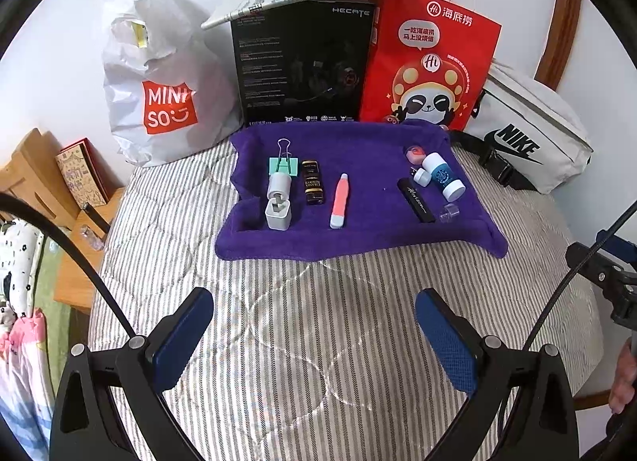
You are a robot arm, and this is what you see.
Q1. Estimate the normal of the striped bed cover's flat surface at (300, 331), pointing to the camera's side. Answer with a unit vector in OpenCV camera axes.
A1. [0.03, -0.52, -0.85]

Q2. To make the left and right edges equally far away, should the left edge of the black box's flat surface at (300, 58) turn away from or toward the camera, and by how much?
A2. turn it away from the camera by 3 deg

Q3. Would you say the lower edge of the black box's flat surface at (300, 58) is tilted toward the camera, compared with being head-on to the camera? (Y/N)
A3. N

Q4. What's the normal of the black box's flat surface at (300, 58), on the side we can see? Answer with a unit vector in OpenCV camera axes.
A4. [0.11, 0.85, -0.52]

